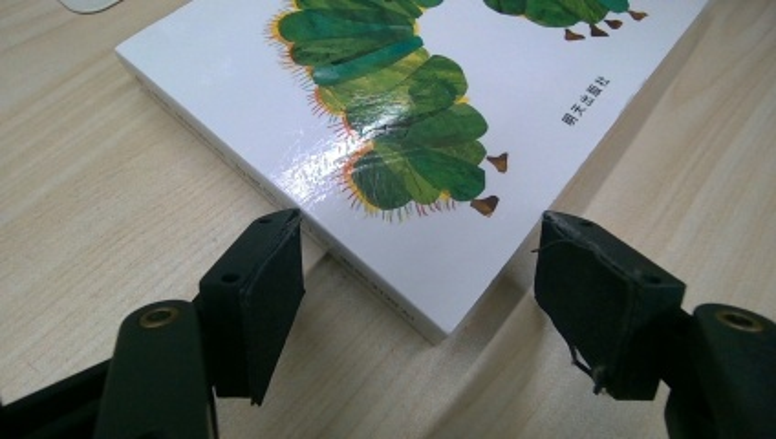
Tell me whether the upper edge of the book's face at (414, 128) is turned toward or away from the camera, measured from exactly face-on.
Away from the camera

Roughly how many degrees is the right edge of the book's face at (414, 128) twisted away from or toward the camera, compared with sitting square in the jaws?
Away from the camera by 3 degrees

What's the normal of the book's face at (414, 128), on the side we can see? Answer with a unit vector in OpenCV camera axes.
(0.06, -0.42, -0.91)

